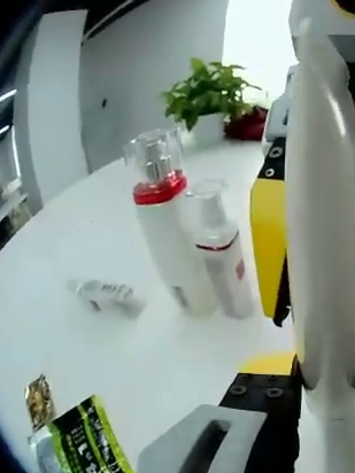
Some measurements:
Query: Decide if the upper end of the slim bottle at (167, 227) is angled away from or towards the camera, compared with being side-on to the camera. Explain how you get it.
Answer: Ends: upper (149, 131); lower (200, 318)
Axis, lower to upper (right, down, forward): (-0.27, -0.87, -0.40)
Result: towards the camera
